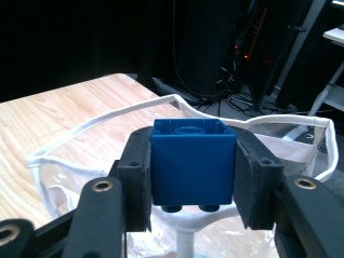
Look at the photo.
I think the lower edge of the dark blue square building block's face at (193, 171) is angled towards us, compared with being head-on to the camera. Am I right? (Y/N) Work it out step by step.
Normal (right, down, forward): (0.02, 0.22, -0.98)
Result: N
